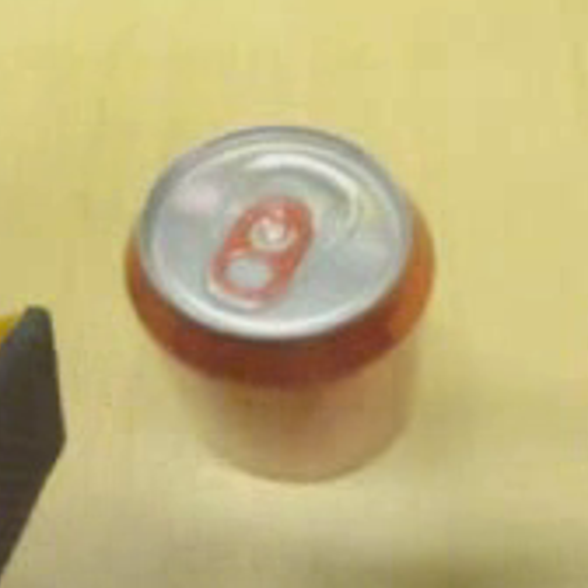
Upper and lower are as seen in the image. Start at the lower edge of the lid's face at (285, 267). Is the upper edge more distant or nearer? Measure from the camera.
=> More distant
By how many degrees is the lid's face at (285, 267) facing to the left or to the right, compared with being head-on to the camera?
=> Left by 4 degrees
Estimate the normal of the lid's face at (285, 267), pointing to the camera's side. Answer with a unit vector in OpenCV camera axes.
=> (-0.06, -0.31, -0.95)
